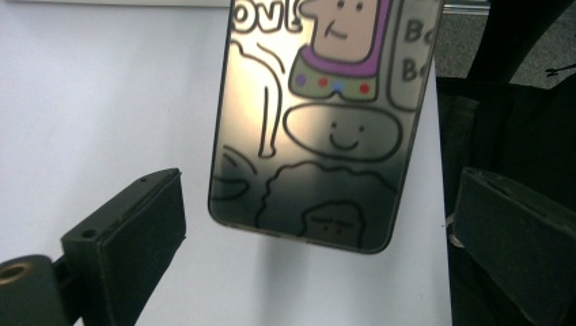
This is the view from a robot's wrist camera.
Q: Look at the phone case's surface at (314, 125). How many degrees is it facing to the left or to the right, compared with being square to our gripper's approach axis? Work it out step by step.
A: Normal (right, down, forward): x=-0.13, y=0.14, z=-0.98
Fingers: x=0.00, y=-0.30, z=0.95
Result: 8 deg left
